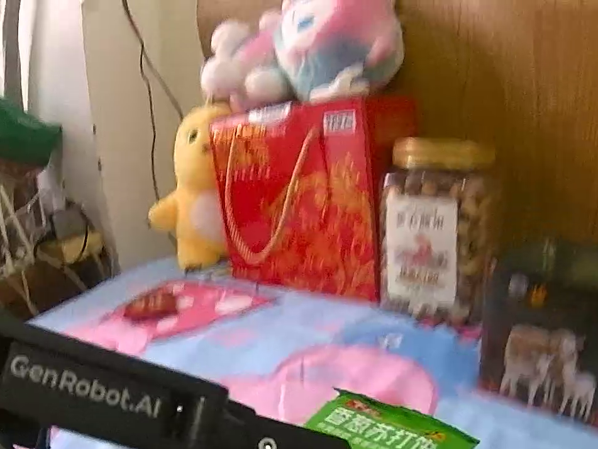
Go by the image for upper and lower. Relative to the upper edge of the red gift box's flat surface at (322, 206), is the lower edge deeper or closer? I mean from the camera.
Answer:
Deeper
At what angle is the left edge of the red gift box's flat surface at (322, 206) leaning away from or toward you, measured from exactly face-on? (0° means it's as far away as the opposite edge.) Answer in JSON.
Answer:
{"direction": "away", "degrees": 38}
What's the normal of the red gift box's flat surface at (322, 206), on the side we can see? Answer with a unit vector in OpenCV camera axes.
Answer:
[-0.63, 0.22, -0.74]
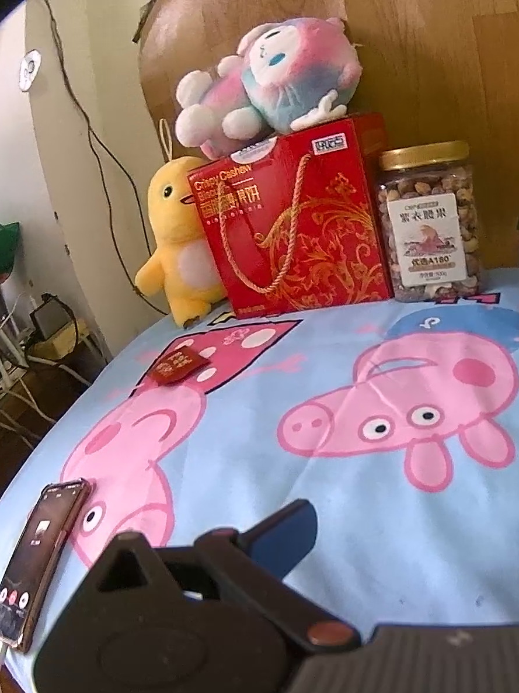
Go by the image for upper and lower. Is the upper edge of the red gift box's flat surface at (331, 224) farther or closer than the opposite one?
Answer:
Closer
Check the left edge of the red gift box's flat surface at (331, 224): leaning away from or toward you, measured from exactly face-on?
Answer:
Away
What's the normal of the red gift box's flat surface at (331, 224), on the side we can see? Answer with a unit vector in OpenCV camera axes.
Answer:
[-0.44, 0.54, -0.72]
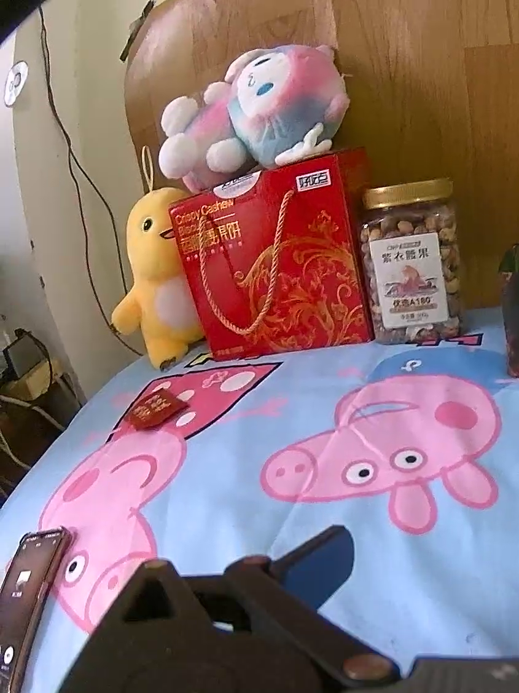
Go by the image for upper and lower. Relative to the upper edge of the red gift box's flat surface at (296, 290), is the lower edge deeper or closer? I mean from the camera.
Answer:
Deeper
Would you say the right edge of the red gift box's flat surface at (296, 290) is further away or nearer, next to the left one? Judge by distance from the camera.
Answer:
Nearer
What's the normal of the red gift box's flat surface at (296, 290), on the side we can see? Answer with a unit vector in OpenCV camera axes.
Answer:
[-0.41, 0.45, -0.79]
